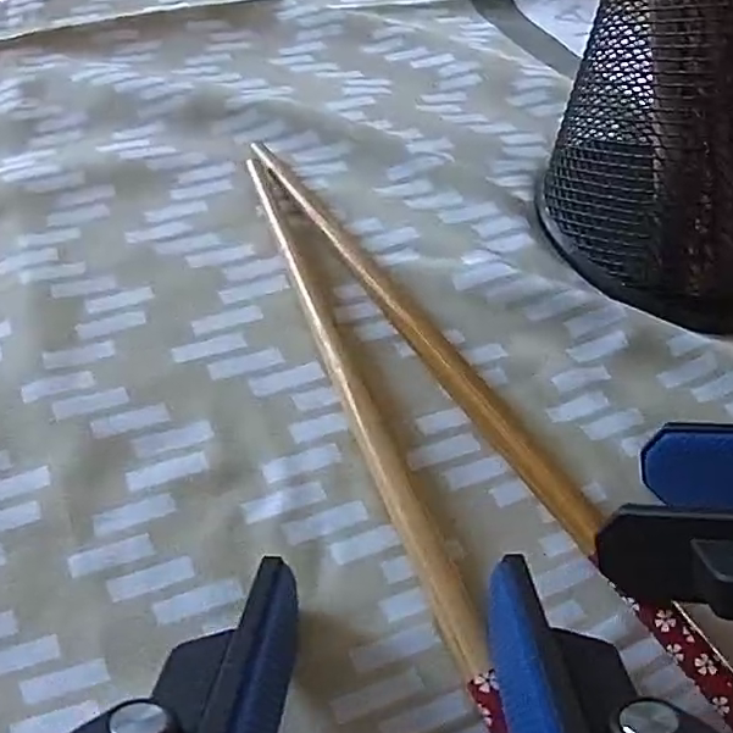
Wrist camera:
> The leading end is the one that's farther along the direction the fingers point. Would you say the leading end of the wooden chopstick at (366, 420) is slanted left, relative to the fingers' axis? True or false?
true
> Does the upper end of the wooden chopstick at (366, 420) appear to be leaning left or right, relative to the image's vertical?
left
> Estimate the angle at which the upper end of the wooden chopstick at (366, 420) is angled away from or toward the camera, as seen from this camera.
36° away from the camera
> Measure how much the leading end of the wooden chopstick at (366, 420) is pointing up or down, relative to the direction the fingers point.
40° up
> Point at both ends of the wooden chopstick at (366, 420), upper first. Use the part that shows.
(249, 159) and (486, 678)
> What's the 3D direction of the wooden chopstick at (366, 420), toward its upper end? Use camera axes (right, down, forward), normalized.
[-0.36, -0.75, 0.56]
